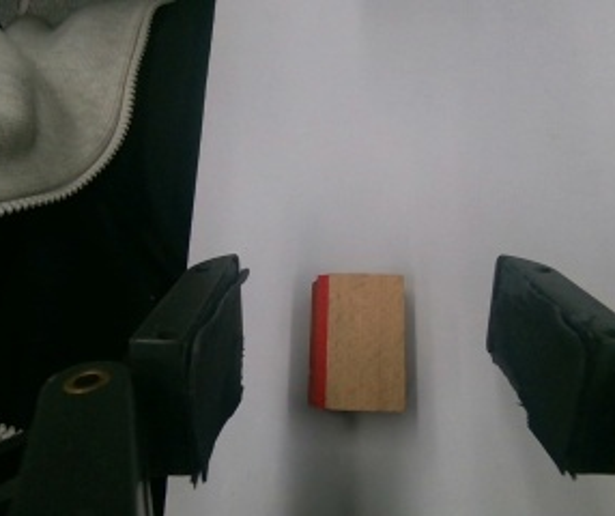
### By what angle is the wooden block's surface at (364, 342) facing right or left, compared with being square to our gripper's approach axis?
4 degrees left

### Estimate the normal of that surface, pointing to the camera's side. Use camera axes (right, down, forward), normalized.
x=-0.10, y=-0.25, z=-0.96

